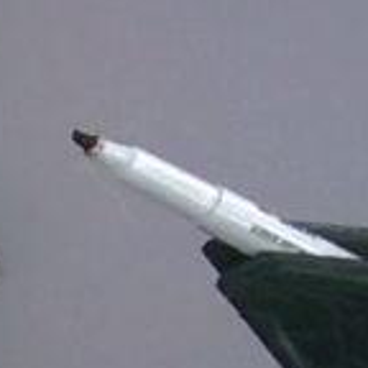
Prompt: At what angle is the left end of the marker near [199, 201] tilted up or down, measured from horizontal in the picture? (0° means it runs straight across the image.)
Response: 26° up.

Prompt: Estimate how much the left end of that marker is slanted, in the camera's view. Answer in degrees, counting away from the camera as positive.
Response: -31

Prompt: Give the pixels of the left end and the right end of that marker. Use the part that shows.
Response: [70, 137] and [344, 271]

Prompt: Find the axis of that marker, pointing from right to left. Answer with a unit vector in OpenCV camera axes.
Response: [-0.74, -0.45, -0.49]

